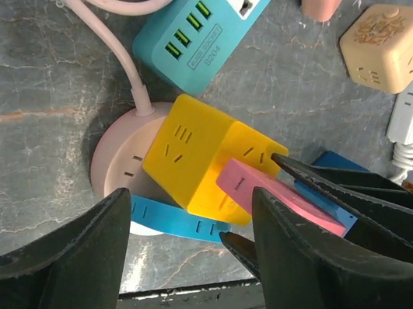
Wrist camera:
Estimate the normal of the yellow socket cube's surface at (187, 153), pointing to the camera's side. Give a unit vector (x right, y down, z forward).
(-0.62, -0.20, -0.76)
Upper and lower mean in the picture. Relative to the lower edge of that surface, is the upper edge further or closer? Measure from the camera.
Further
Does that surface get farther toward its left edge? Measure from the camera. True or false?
True
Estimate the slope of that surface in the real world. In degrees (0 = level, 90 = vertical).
82°
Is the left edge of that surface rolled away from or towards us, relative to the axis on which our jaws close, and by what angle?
Away by 40°
